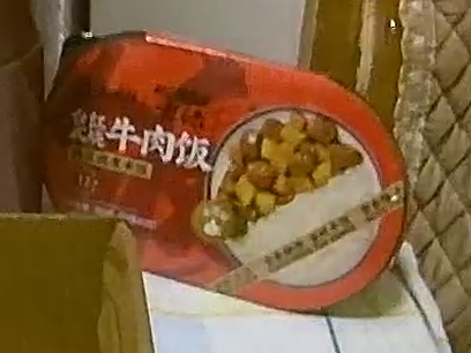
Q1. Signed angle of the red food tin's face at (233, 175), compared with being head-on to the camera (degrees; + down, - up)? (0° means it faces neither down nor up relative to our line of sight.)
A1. 15

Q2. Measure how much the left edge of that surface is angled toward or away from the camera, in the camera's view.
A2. away from the camera by 9°

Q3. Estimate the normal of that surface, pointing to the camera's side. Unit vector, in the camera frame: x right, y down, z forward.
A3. x=-0.14, y=0.26, z=-0.96

